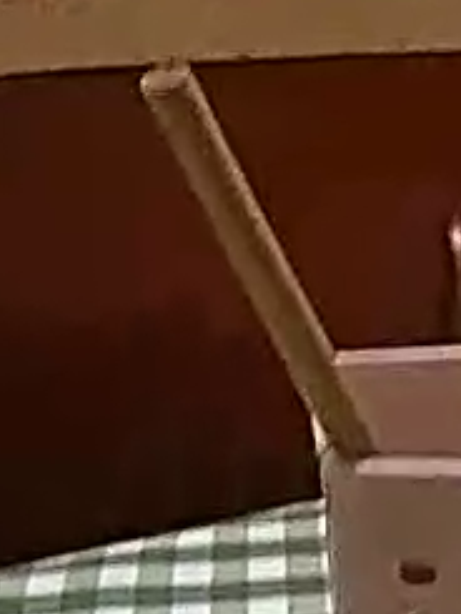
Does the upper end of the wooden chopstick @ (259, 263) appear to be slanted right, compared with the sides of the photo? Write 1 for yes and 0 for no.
0
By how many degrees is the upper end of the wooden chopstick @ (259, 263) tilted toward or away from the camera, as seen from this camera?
31° toward the camera
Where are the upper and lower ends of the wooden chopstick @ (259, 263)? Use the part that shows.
(157, 65) and (362, 462)
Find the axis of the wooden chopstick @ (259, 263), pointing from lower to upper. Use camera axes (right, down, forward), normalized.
(-0.41, -0.75, -0.52)
